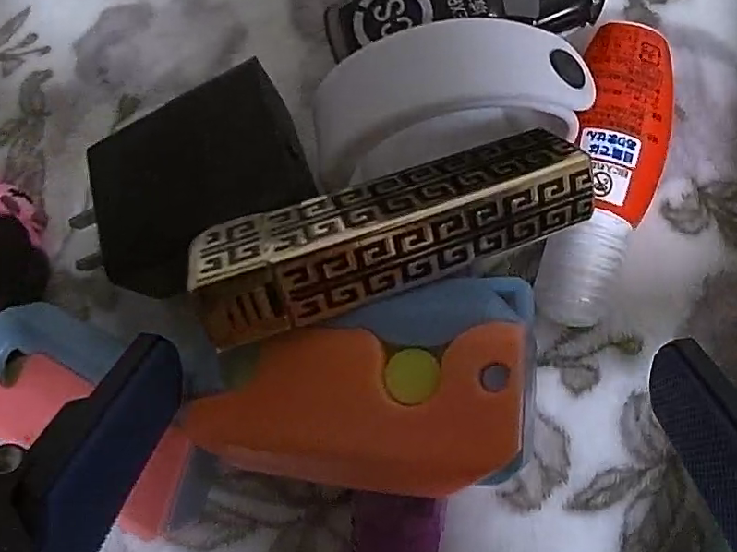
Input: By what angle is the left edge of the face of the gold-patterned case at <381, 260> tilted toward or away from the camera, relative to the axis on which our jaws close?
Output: Toward the camera by 17 degrees.
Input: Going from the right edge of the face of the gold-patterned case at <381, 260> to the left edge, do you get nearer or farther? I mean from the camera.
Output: Nearer.
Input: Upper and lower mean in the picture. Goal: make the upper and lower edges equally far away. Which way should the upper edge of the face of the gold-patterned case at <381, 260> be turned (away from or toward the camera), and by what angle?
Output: Turn it away from the camera by 27 degrees.
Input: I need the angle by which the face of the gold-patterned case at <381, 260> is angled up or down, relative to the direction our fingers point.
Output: Down by 4 degrees.
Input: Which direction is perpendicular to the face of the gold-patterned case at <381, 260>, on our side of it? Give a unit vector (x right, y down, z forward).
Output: (0.23, 0.47, -0.85)
